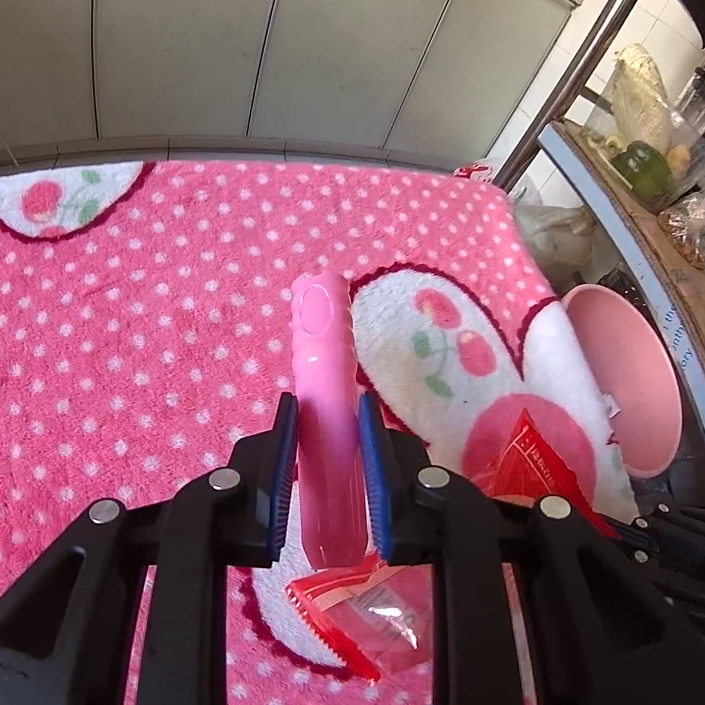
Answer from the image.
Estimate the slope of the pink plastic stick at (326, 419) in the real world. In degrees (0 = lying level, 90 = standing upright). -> 9 degrees
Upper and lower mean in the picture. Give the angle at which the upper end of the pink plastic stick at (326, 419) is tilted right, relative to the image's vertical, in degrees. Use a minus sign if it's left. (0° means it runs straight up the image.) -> -3
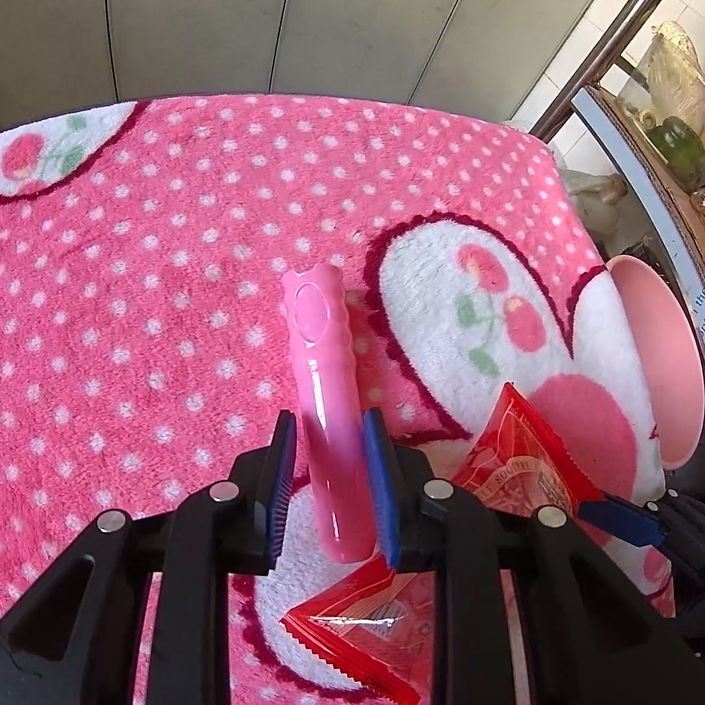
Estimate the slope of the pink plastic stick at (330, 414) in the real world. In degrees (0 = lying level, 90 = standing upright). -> 3 degrees
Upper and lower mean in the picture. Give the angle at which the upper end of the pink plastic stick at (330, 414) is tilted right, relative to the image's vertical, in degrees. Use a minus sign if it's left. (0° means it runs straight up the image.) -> -7
